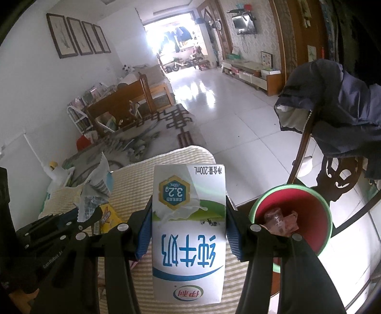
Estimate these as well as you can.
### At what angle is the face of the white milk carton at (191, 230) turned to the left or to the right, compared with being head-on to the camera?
To the left by 5 deg.

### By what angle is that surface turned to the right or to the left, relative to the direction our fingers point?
To the left by 7 deg.

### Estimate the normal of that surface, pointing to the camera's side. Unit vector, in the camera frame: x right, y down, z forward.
x=-0.09, y=-0.40, z=-0.91

